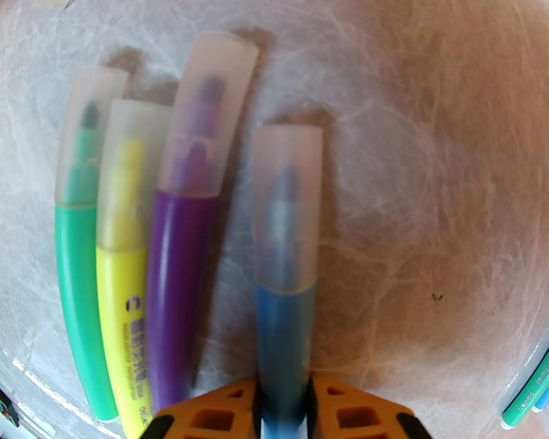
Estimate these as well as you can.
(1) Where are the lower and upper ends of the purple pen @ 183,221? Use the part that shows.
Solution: 167,414 and 232,34
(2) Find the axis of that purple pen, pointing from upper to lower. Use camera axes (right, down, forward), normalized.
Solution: [-0.24, 0.96, 0.17]
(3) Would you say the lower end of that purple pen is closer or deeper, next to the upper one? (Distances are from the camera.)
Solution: Deeper
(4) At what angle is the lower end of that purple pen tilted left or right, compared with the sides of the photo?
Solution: 10 degrees left
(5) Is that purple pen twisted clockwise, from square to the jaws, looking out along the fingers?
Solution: Yes
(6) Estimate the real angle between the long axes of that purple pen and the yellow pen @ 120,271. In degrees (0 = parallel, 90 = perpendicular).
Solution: 3 degrees
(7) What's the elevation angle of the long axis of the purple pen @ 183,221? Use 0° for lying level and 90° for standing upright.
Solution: 4 degrees
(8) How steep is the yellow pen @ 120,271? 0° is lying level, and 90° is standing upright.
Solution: 2 degrees
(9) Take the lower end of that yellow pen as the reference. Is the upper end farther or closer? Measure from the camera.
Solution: Closer
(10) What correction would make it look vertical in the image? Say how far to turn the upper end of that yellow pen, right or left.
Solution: 0 degrees
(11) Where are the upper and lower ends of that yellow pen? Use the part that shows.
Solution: 140,101 and 142,438
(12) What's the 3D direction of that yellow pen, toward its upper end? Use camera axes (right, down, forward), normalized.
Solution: [0.21, -0.95, -0.21]
